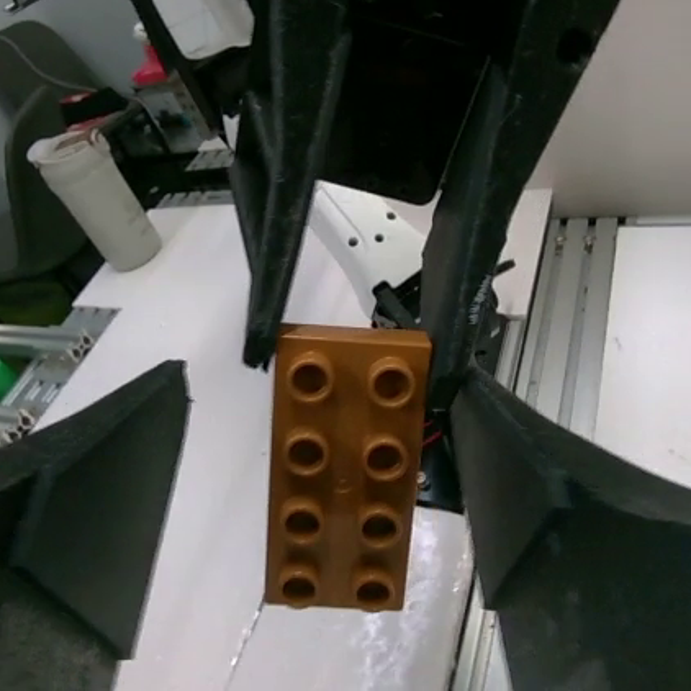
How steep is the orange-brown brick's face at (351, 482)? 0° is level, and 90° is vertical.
64°
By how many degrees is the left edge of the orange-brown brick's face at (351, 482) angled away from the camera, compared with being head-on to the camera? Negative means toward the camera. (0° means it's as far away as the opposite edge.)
-3
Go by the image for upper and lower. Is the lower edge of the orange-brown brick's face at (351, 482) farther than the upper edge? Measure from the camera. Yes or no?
yes
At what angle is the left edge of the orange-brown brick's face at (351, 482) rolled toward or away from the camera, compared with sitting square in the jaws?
2° toward
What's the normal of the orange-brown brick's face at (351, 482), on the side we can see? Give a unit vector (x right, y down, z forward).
[0.03, 0.31, -0.95]
